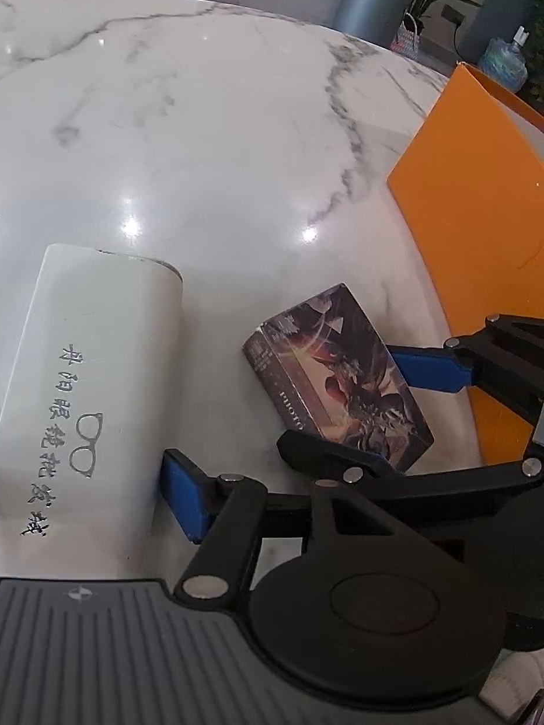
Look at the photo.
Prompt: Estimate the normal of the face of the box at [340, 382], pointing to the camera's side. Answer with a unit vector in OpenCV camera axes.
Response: x=0.36, y=-0.39, z=-0.85

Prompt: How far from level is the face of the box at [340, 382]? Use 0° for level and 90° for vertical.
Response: 3 deg.

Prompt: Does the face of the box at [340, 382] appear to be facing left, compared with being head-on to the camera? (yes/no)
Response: No.

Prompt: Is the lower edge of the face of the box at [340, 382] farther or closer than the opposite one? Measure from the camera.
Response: Closer.

